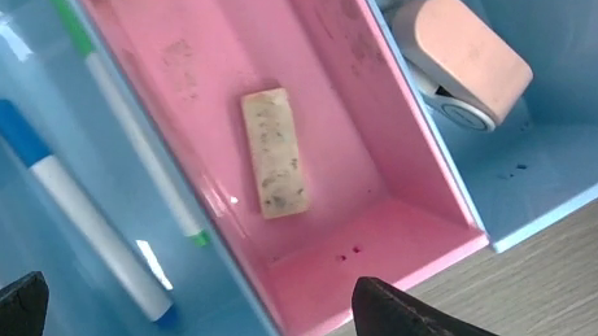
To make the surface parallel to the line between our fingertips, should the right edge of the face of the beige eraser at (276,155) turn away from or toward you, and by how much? Turn it 1 degree away from me
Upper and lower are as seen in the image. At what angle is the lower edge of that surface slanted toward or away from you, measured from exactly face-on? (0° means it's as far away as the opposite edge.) 5 degrees away
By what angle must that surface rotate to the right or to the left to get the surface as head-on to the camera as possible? Turn it 6 degrees left
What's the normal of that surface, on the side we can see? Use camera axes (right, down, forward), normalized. x=0.15, y=0.12, z=-0.98
